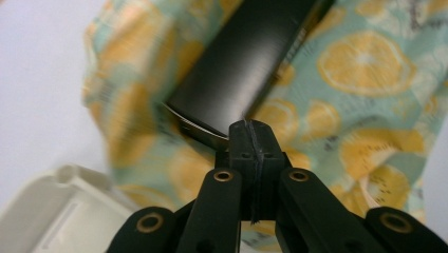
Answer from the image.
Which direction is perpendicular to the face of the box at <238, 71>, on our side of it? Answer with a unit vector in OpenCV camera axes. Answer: x=-0.07, y=-0.34, z=-0.94
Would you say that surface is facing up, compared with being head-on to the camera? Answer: Yes.
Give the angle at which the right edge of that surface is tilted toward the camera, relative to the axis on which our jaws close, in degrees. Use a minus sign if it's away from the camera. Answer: 4
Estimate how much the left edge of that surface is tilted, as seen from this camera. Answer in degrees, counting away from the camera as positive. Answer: 1
